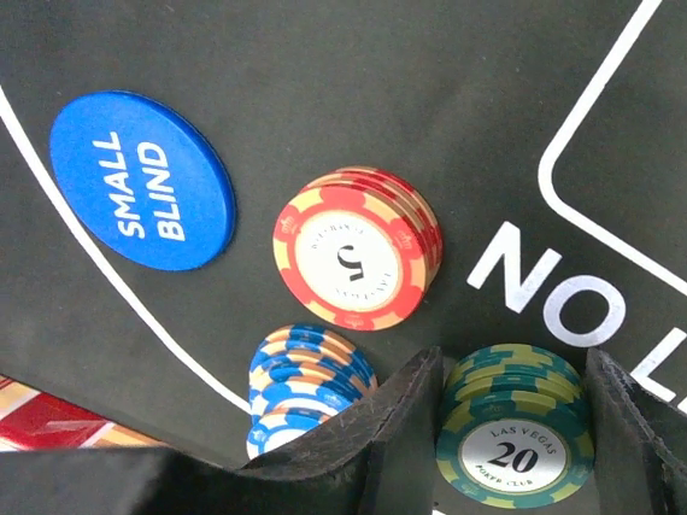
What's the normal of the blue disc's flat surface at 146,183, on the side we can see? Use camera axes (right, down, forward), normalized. (-0.40, 0.43, -0.81)
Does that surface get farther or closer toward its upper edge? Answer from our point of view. closer
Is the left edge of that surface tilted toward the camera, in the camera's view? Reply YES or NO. NO
